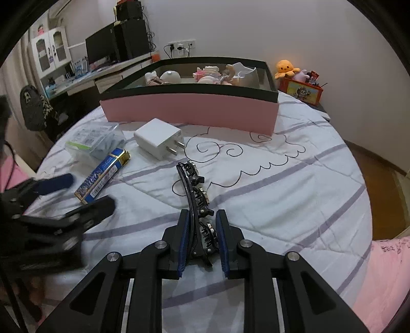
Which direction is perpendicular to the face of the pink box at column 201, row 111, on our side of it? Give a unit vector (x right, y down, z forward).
(-0.27, 0.70, -0.66)
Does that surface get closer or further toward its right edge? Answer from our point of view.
closer
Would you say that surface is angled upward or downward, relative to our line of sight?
downward
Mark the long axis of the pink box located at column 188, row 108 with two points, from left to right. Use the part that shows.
column 100, row 111 and column 277, row 120
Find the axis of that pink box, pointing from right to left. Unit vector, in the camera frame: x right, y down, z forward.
(-0.96, -0.17, 0.21)
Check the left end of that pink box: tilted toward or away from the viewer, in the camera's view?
away from the viewer
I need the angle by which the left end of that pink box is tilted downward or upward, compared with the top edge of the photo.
upward by 3 deg
